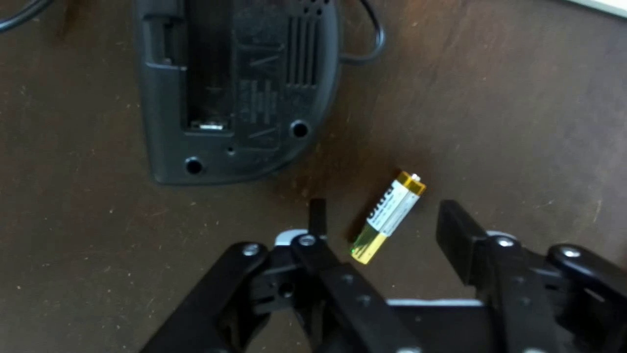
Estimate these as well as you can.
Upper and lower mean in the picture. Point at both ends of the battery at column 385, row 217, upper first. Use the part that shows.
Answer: column 416, row 174 and column 355, row 259
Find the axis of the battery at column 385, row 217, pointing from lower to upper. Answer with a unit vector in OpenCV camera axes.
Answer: (0.53, -0.83, -0.17)
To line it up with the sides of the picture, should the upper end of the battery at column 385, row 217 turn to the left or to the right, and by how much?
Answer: turn it left by 35 degrees
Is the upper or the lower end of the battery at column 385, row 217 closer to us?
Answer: upper
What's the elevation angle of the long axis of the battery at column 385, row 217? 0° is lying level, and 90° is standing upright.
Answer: 3 degrees
